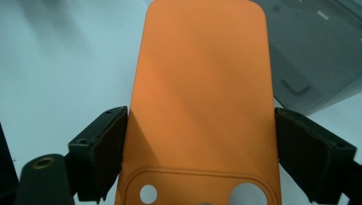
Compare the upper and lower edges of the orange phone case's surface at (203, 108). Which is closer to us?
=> lower
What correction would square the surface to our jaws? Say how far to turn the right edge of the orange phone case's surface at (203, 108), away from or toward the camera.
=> turn it 2° away from the camera
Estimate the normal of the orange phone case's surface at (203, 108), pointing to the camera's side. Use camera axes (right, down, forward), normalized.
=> x=-0.02, y=-0.32, z=-0.95
